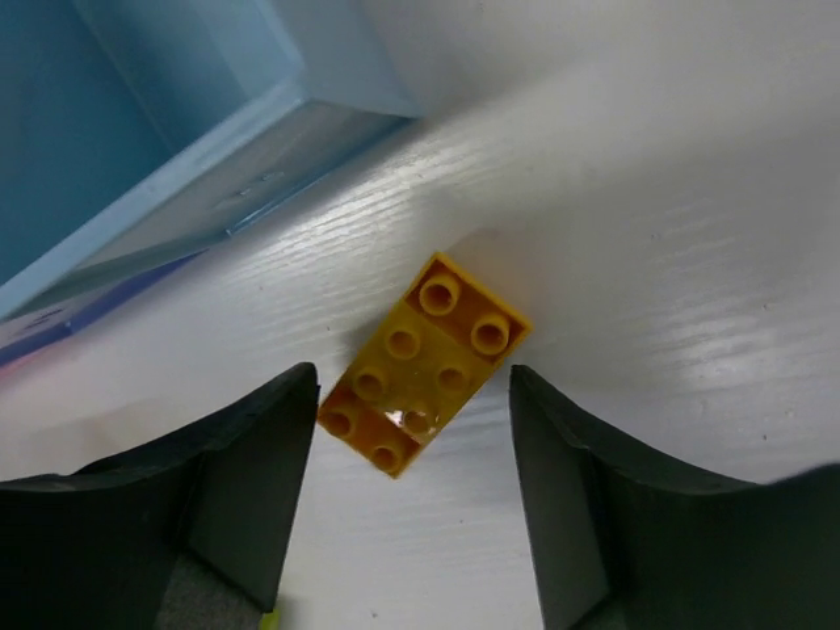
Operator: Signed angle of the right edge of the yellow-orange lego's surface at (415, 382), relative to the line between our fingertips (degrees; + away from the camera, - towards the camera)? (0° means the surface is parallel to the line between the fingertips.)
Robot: -9
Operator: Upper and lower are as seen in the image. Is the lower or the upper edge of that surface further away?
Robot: Lower
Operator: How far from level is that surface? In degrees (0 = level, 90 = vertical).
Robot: 7 degrees
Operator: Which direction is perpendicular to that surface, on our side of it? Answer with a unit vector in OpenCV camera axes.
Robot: x=-0.19, y=0.21, z=-0.96
